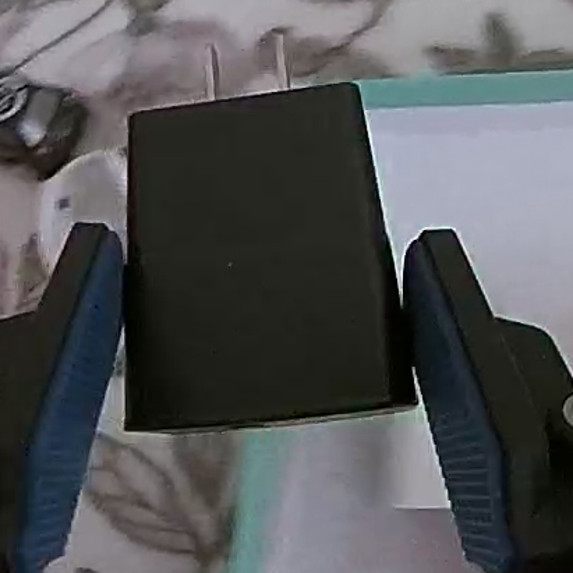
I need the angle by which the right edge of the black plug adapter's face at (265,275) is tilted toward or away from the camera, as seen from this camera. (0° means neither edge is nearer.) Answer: 12 degrees toward
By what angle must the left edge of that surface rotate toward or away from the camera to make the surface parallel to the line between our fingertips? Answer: Turn it 12 degrees toward the camera
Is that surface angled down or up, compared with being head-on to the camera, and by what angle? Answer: 13 degrees up
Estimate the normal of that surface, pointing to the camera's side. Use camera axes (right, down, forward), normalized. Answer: (-0.17, -0.21, -0.96)
